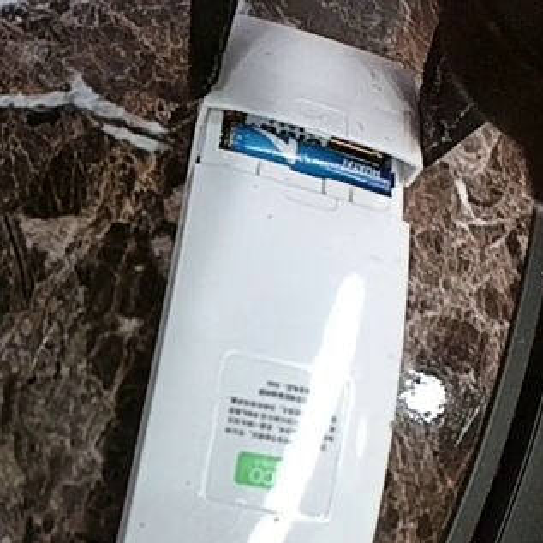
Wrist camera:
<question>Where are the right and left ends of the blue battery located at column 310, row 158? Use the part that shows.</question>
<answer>column 393, row 186 and column 226, row 134</answer>
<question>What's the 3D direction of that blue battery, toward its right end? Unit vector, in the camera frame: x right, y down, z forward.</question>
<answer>(0.94, 0.24, 0.25)</answer>
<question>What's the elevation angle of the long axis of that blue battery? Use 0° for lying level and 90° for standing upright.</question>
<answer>1°</answer>
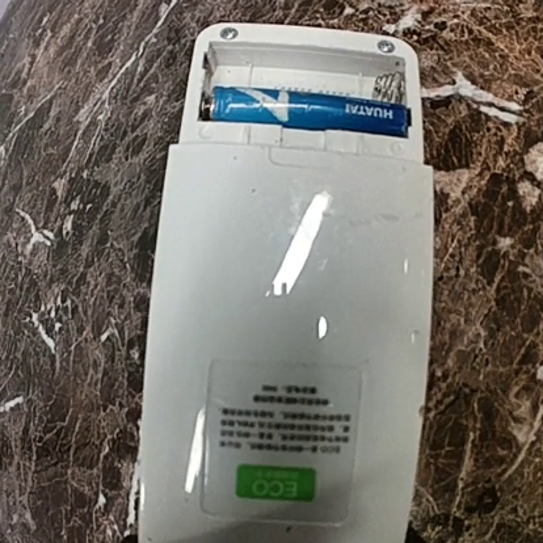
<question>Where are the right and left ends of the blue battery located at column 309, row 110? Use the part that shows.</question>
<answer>column 408, row 123 and column 209, row 104</answer>
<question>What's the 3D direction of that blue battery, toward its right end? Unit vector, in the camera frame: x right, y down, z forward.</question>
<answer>(1.00, 0.09, -0.02)</answer>
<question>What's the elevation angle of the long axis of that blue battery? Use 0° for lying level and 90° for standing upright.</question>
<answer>29°</answer>
